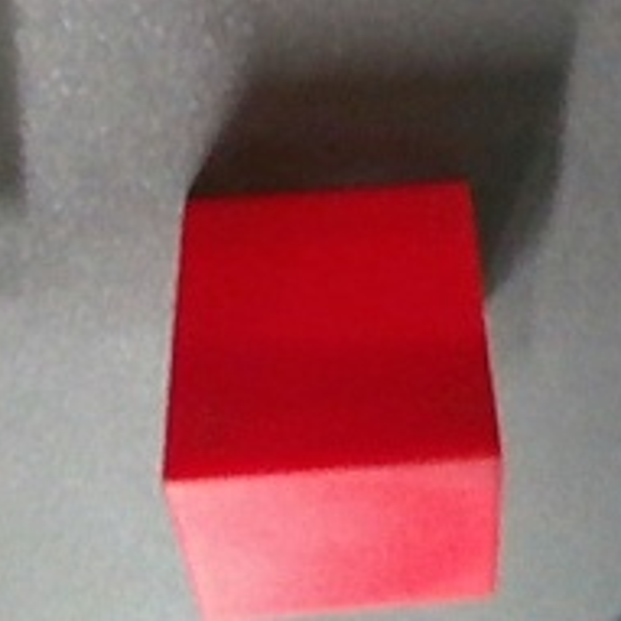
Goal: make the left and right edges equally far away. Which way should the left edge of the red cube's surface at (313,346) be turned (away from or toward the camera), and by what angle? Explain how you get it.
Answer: Normal (right, down, forward): (-0.09, -0.52, -0.85)
Result: turn it toward the camera by 6°
